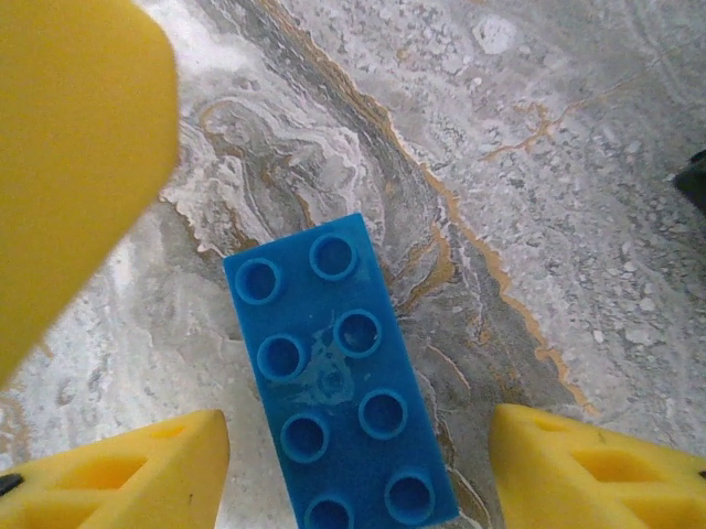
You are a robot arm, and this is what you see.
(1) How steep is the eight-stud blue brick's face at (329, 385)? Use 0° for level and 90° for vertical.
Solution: 2 degrees
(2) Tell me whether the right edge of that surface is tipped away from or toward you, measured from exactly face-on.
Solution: Toward
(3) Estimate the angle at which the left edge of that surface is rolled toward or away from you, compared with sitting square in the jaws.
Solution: 7 degrees away
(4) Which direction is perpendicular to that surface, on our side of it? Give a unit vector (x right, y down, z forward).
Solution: (-0.13, -0.12, -0.98)
